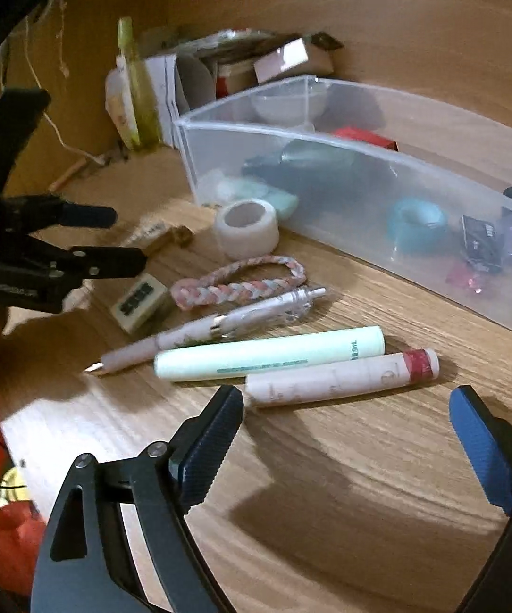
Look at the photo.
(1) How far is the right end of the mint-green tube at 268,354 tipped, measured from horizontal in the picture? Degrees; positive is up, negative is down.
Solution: 8
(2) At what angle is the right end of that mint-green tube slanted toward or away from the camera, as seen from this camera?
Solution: toward by 10°
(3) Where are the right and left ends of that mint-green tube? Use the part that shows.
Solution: 383,337 and 154,368
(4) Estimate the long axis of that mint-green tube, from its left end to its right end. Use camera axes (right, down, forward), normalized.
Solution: x=0.98, y=-0.14, z=-0.16
